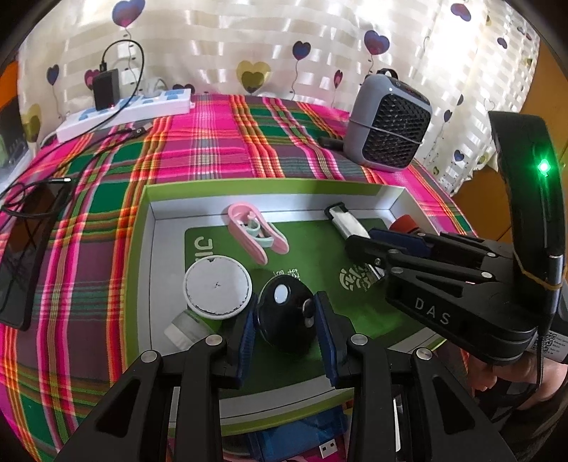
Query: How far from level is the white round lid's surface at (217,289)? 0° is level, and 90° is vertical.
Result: 2°
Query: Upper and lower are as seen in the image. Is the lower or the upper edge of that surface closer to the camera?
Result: lower
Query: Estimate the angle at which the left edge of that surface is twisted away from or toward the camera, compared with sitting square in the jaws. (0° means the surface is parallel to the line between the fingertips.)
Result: 12° toward
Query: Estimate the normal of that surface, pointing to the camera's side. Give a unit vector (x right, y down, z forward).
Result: x=0.22, y=-0.60, z=-0.77
